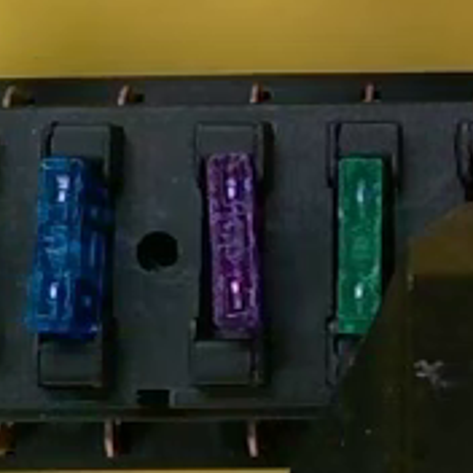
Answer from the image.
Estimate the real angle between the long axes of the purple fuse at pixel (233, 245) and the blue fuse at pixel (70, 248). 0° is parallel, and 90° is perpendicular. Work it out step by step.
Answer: Ends: lower (236, 338); upper (229, 153)
Axis, upper to lower (right, down, forward): [0.05, 0.99, -0.13]
Other ends: upper (73, 157); lower (66, 340)
Other axis, lower to upper: [-0.01, -0.98, 0.19]
Result: 4 degrees
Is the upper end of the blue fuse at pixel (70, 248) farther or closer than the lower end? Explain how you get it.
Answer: Ends: upper (73, 157); lower (66, 340)
Axis, lower to upper (right, down, forward): [-0.01, -0.98, 0.19]
Result: farther
